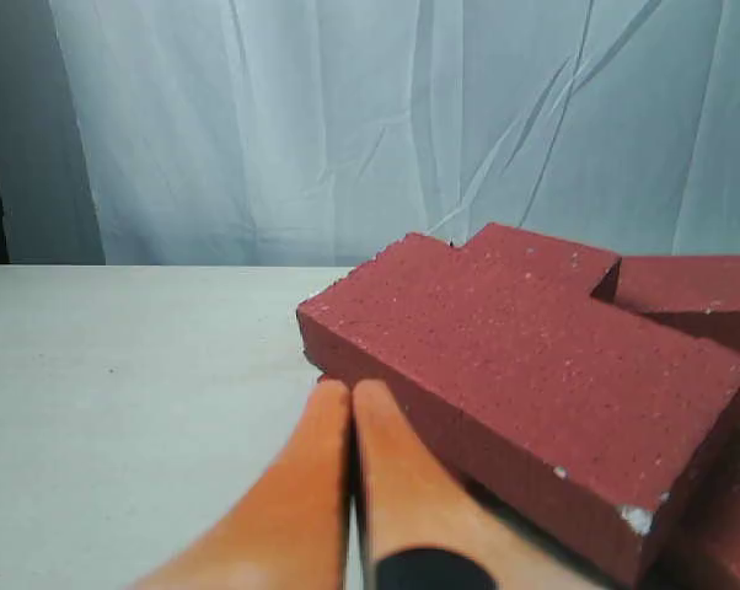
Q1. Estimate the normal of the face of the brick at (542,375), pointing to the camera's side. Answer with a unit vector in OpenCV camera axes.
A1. [-0.13, -0.78, -0.61]

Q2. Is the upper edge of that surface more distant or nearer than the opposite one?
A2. more distant

